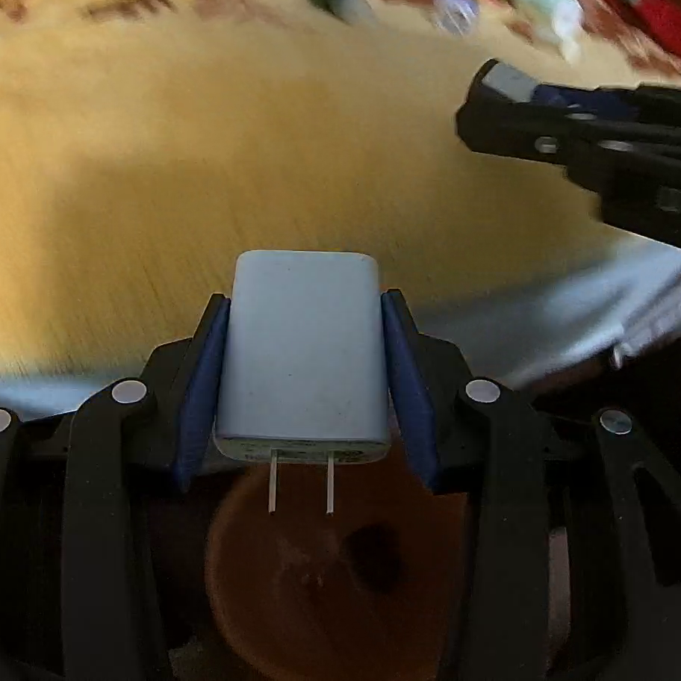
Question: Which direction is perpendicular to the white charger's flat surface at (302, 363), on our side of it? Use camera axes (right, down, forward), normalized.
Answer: (0.10, -0.47, -0.88)

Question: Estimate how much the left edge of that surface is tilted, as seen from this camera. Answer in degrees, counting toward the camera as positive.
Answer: 2

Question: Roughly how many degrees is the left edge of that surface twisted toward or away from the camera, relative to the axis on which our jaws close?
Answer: toward by 2 degrees

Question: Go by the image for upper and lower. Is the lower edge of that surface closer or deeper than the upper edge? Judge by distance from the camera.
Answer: closer

